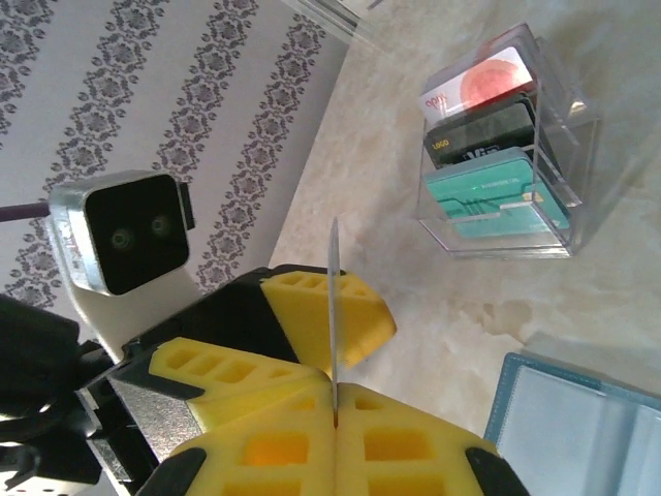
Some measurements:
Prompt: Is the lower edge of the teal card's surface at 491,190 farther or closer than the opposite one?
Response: farther

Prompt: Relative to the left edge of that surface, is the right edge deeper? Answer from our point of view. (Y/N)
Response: N

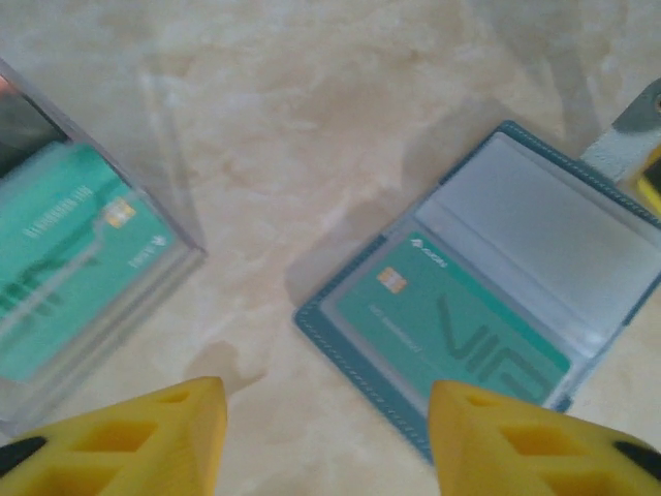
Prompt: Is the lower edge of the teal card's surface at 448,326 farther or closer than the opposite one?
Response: closer

